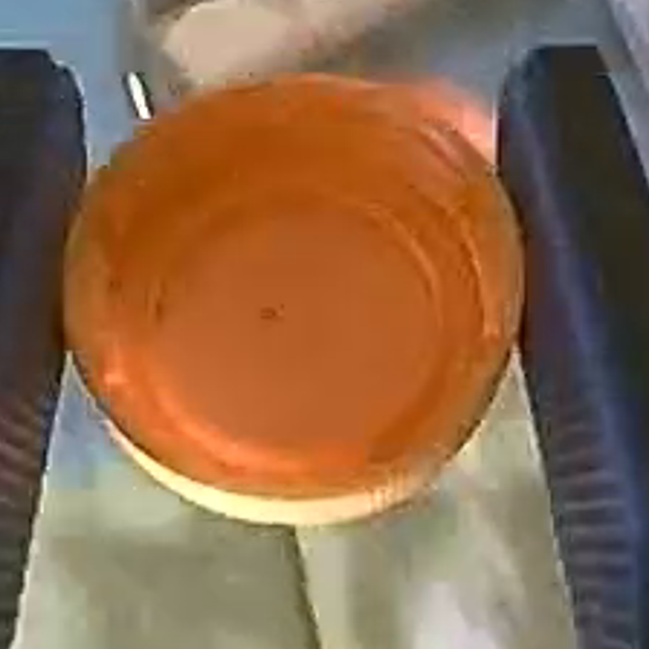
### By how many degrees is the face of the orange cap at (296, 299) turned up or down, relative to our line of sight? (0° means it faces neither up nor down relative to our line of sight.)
up by 9°

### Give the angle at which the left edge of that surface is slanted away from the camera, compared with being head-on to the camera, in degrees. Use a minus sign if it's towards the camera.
-5

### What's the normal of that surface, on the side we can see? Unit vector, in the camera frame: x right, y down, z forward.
(0.10, -0.14, -0.99)

